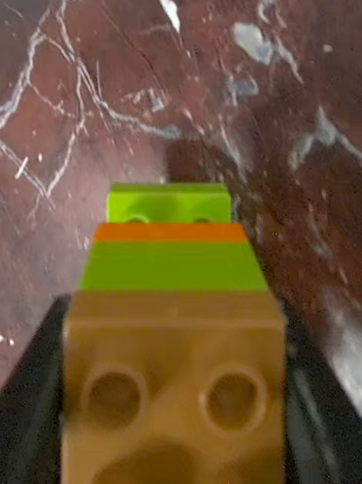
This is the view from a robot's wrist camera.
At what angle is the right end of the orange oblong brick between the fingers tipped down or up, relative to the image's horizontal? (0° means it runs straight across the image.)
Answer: 0 degrees.
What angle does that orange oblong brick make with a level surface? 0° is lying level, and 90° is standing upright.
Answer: 33 degrees.
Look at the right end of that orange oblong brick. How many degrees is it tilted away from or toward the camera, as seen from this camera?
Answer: 2 degrees away from the camera.
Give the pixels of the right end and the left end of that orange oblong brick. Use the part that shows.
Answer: (246, 232) and (93, 232)
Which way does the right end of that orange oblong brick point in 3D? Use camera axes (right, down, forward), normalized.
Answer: x=1.00, y=-0.01, z=0.05
